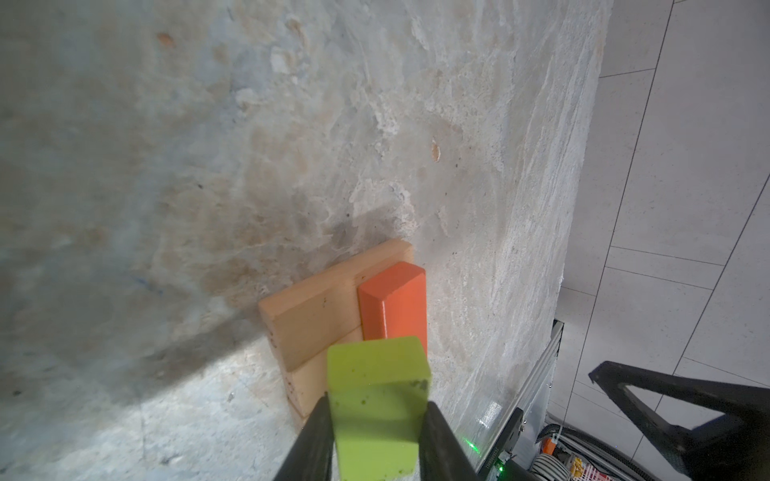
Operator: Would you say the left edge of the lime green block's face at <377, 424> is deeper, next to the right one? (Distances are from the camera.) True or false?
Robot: false
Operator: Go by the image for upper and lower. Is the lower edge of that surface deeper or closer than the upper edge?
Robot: deeper
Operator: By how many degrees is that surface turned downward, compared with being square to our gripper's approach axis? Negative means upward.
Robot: 3
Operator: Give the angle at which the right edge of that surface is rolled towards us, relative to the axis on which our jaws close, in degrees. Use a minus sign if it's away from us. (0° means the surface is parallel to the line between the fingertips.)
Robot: -6
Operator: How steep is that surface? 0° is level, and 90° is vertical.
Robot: 37 deg
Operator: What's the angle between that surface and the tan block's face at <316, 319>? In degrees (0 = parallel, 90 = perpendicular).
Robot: 37 deg
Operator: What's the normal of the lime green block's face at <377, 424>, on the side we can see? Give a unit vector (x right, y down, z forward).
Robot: [0.16, 0.44, -0.88]
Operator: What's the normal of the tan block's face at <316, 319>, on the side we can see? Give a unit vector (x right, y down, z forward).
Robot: [0.70, 0.21, -0.68]
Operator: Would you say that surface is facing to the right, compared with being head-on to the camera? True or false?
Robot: true
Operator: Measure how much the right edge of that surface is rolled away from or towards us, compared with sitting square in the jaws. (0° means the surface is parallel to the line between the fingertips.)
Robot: 42 deg away from us
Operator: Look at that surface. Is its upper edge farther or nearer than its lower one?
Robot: nearer
